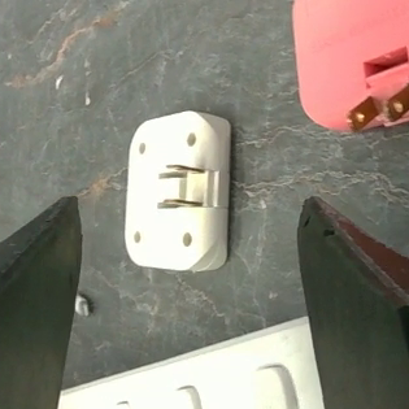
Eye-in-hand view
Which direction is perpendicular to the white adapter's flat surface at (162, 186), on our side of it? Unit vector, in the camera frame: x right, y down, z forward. (-0.76, -0.06, -0.65)
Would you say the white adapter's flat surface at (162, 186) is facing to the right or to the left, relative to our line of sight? to the left
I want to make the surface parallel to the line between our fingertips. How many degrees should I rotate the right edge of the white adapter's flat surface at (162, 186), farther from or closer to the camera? turn it farther from the camera by 50°
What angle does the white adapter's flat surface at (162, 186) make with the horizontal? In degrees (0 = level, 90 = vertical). 1°
